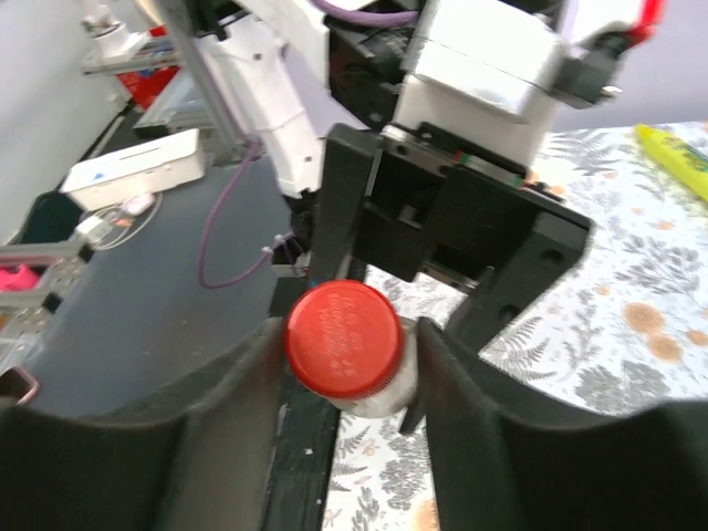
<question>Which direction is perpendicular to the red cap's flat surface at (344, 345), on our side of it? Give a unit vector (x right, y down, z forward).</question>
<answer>x=-0.18, y=-0.40, z=-0.90</answer>
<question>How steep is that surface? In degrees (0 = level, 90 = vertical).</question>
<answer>17 deg</answer>
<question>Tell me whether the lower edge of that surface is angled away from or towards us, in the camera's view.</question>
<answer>towards</answer>
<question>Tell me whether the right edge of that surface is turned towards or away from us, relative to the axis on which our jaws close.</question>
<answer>towards</answer>
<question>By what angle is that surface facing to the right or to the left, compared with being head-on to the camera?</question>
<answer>left by 12 deg</answer>
